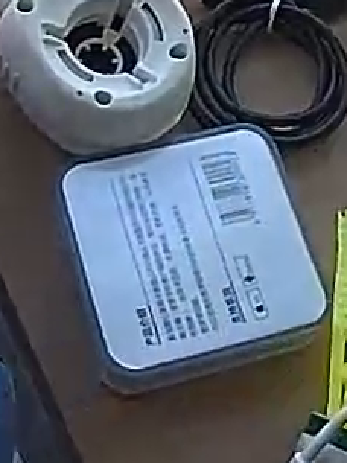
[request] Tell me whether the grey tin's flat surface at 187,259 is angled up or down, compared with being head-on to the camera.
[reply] up
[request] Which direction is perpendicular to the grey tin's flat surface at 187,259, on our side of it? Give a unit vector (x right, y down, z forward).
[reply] (0.11, -0.40, -0.91)
